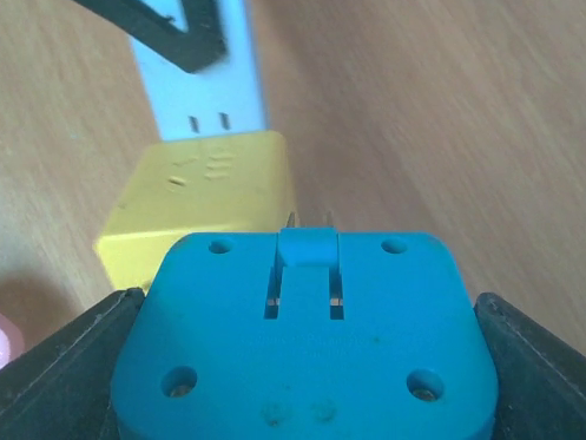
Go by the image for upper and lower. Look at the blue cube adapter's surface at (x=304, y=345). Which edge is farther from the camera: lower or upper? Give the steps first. Normal (right, down, forward): (-0.03, -0.82, -0.57)
Result: the upper edge
